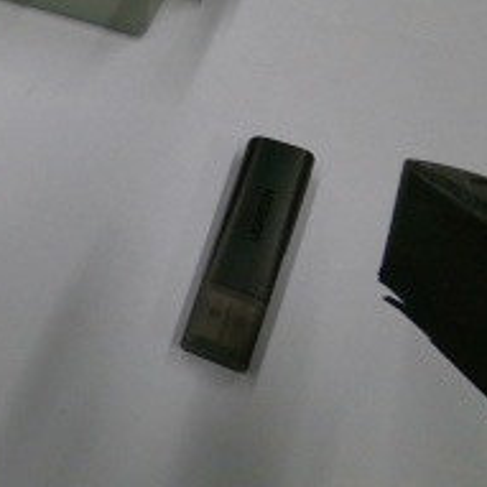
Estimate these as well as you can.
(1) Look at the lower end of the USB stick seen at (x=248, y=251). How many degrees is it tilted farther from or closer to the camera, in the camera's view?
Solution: closer by 27 degrees
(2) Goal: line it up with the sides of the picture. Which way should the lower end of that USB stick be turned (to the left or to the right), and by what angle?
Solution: turn it right by 19 degrees
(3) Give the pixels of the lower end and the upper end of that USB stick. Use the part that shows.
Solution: (x=209, y=359) and (x=285, y=143)
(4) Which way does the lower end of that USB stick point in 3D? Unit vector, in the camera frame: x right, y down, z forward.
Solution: (-0.30, 0.84, -0.45)
